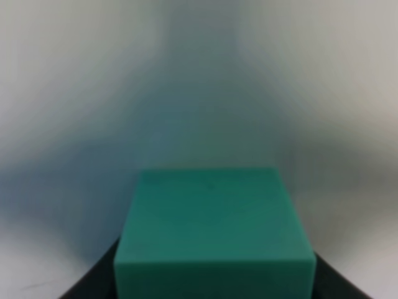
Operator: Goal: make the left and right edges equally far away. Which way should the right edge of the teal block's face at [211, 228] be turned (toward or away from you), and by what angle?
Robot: Turn it toward me by 2°.
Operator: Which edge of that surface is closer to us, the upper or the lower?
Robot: The lower edge.
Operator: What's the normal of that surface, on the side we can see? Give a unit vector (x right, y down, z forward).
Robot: (0.00, -0.87, -0.49)
